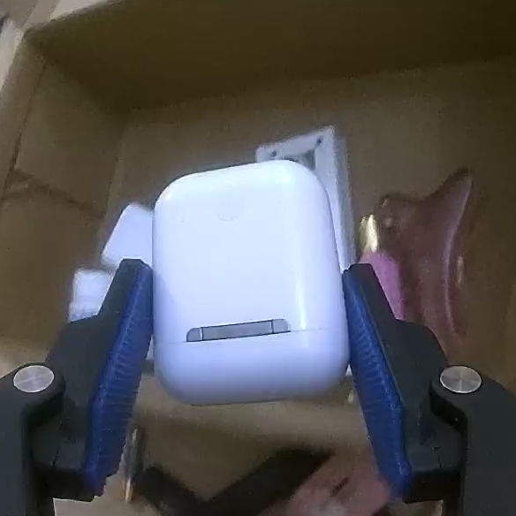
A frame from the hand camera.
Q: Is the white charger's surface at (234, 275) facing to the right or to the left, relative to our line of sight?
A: Left.
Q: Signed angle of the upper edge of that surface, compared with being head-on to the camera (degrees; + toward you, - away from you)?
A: -17
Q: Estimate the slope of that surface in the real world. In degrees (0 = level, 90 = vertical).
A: 13 degrees.
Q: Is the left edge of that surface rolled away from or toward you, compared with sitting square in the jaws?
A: Away.
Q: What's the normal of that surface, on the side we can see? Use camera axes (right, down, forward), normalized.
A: (-0.26, -0.31, -0.92)
